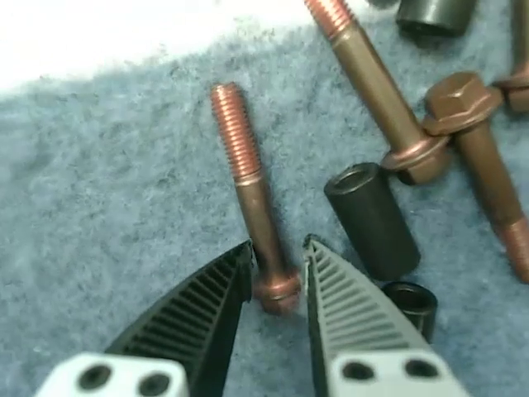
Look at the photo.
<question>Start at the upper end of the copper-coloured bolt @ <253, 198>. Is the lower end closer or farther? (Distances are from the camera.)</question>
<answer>Farther.</answer>
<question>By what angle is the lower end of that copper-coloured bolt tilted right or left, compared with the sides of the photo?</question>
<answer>Right by 15°.</answer>
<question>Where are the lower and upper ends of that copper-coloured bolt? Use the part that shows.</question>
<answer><284, 313> and <223, 83></answer>
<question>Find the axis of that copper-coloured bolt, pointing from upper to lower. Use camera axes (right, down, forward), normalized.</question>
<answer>x=0.24, y=0.94, z=0.25</answer>
